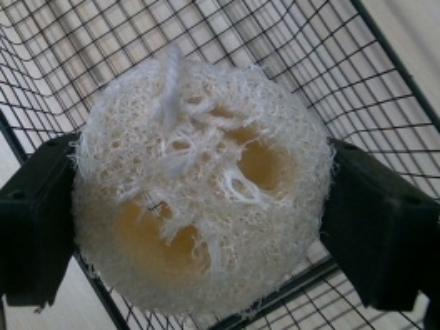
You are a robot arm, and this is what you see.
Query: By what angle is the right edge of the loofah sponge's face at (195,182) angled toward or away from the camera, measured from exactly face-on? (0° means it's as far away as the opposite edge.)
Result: Away by 7 deg
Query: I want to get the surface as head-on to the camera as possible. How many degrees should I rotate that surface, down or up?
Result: Turn it up by 16 deg
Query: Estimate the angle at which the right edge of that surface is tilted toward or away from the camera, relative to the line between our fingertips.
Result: Away by 1 deg
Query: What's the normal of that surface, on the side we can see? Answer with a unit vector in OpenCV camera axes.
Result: x=0.18, y=0.23, z=-0.96
